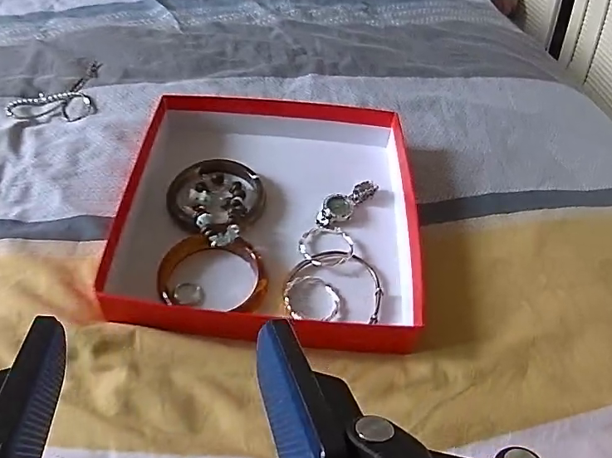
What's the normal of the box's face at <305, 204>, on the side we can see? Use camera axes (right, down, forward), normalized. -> [0.12, -0.63, -0.77]
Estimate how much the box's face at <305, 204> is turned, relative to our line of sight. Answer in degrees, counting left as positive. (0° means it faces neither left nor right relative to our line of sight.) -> -9
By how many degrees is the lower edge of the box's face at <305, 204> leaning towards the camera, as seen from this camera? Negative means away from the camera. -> 42
